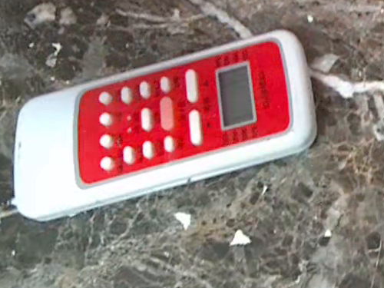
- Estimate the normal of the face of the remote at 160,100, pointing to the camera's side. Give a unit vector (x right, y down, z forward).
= (-0.45, -0.30, -0.84)
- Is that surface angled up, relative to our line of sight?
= Yes
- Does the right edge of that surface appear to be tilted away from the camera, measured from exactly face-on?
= No
